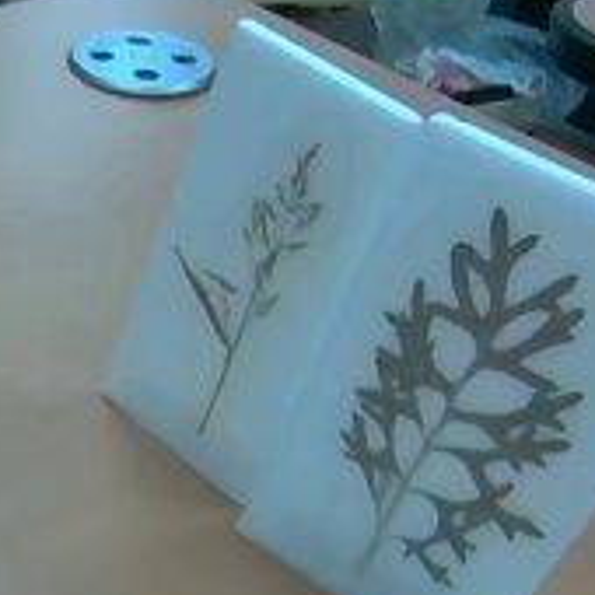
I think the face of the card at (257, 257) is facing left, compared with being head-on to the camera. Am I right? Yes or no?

yes

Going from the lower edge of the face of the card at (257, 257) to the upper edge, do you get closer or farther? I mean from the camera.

closer

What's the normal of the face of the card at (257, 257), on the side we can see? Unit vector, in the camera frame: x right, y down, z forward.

[-0.67, 0.18, -0.73]

